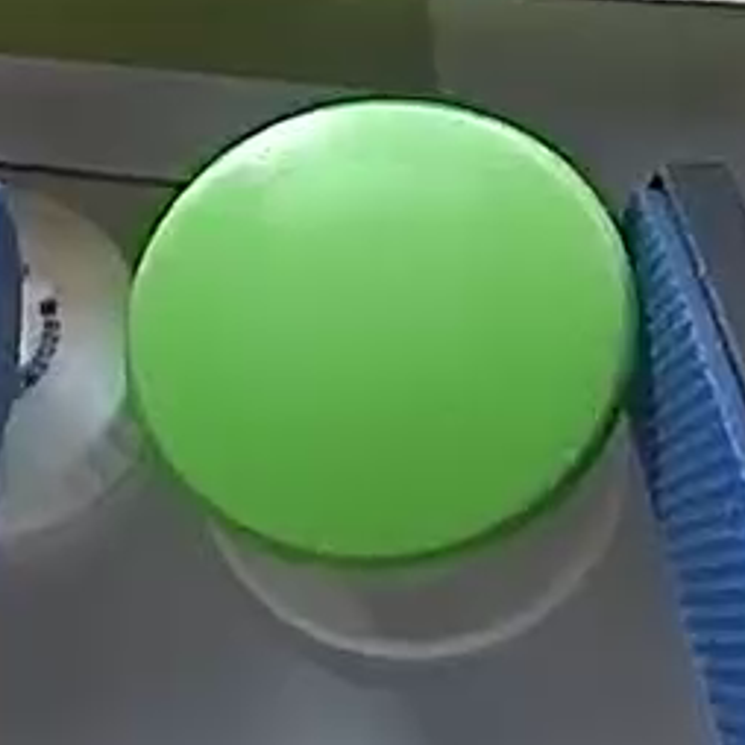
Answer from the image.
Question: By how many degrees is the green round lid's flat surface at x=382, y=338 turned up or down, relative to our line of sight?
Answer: 16 degrees up

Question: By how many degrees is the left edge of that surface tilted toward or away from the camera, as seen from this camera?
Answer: 5 degrees away

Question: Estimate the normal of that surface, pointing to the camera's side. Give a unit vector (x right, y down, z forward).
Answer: [-0.09, -0.25, -0.96]

